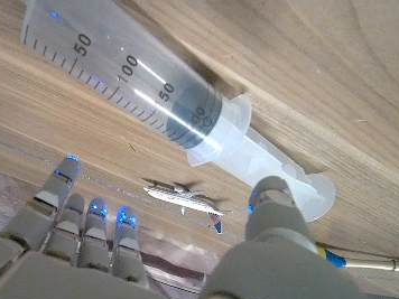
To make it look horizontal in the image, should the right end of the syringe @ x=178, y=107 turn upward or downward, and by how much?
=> turn it 32 degrees up
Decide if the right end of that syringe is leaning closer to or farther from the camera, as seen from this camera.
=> farther
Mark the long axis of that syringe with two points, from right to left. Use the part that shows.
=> x=333, y=204 and x=24, y=10
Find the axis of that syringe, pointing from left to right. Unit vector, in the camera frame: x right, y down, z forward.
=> (0.71, 0.39, 0.59)
